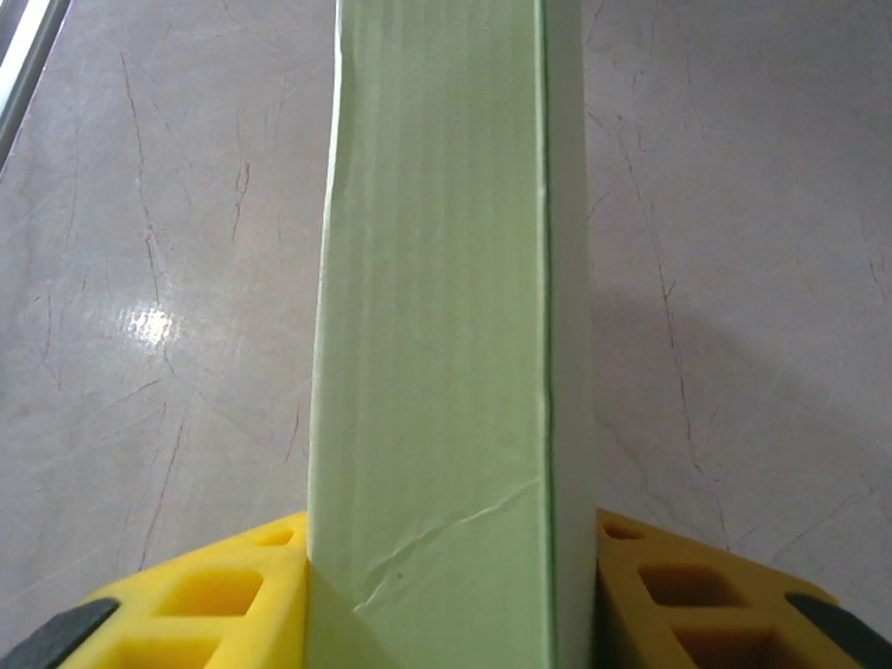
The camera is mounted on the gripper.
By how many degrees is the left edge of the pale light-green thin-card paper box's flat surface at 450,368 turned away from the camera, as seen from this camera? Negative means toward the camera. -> 5
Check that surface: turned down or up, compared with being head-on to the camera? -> up
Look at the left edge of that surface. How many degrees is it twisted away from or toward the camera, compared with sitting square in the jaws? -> away from the camera by 5 degrees
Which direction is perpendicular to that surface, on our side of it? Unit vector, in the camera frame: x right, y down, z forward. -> [-0.09, -0.22, -0.97]
